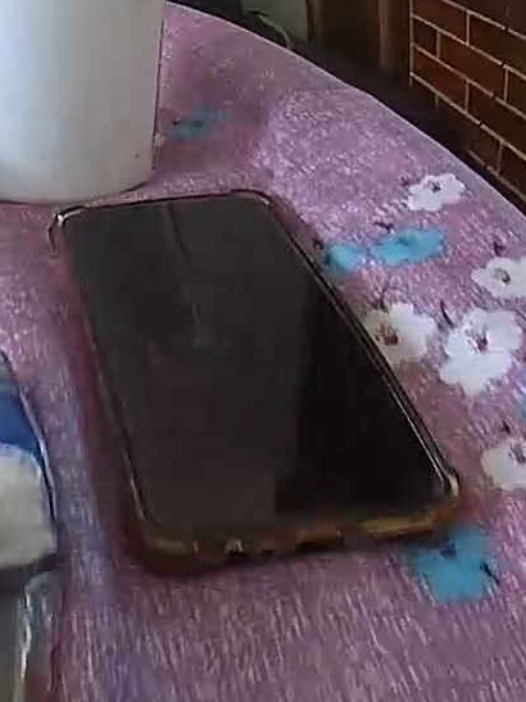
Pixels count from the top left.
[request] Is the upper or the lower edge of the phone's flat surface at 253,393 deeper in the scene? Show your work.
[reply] Normal (right, down, forward): (0.05, -0.80, -0.60)
Result: the upper edge
